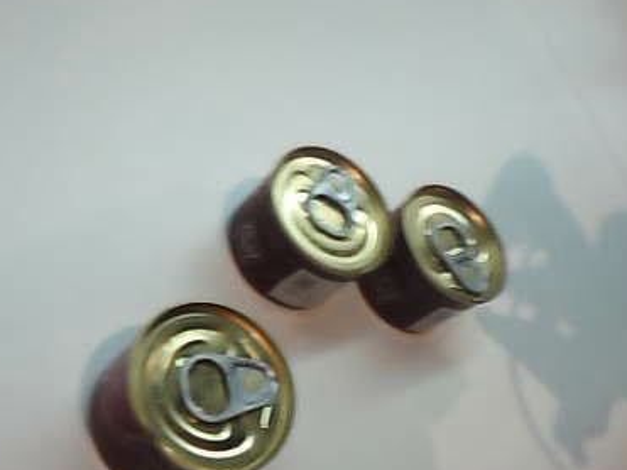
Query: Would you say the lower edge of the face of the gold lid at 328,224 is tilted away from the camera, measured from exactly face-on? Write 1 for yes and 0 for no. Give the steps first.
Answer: Normal (right, down, forward): x=0.55, y=-0.47, z=-0.69
Result: 0
